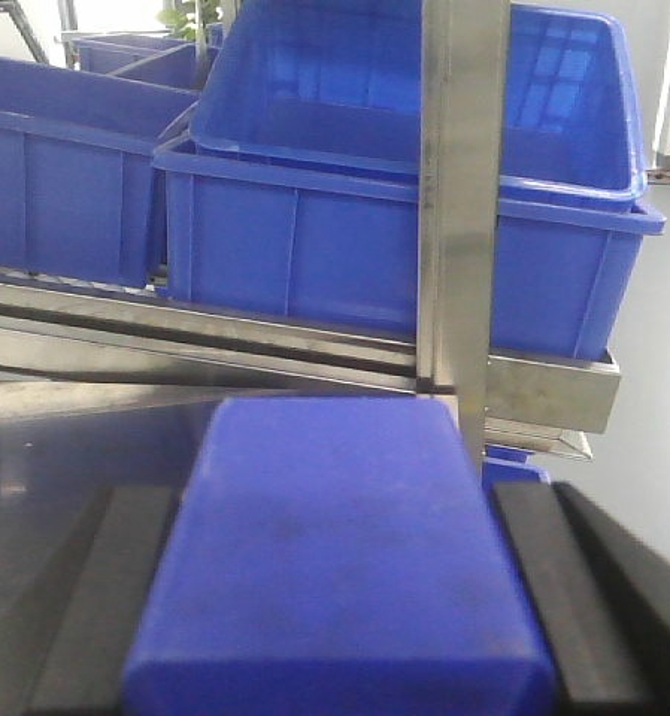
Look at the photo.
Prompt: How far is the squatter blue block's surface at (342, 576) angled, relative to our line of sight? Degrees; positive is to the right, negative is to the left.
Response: -3

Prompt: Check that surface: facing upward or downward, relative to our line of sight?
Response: upward

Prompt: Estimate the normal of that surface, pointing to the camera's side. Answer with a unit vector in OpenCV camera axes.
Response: x=-0.04, y=-0.91, z=-0.41

